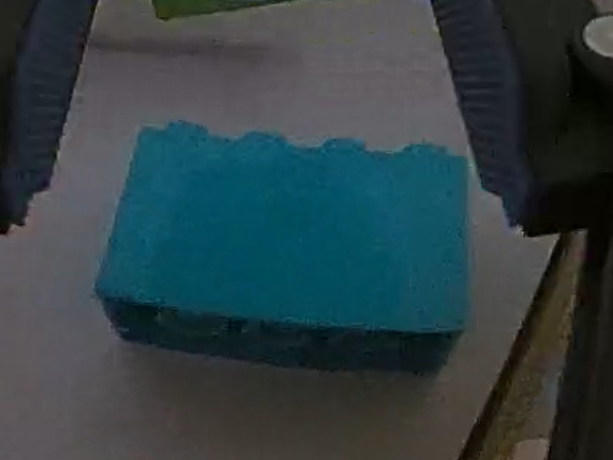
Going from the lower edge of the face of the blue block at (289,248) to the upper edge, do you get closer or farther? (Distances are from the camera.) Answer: farther
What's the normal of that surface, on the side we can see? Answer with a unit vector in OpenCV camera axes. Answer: [0.02, -0.39, -0.92]
